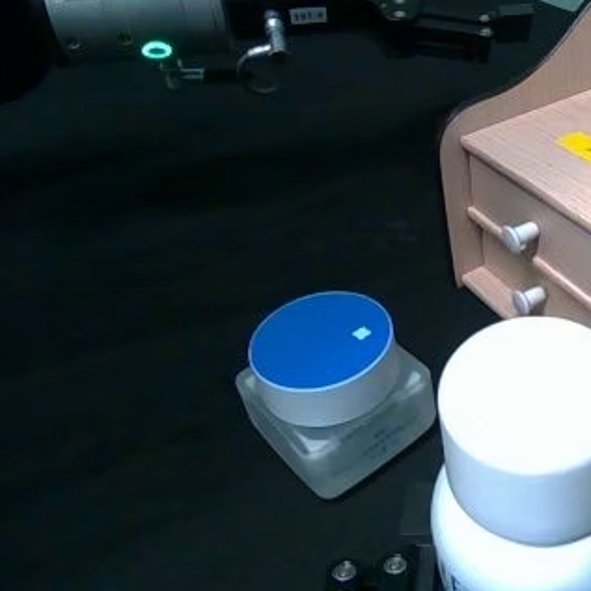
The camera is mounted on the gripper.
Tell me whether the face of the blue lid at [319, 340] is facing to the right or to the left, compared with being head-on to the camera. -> Left.
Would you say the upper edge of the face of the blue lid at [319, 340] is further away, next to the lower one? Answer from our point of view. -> Yes.
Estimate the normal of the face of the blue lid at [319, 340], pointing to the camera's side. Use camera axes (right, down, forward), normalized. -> x=-0.24, y=-0.74, z=-0.63
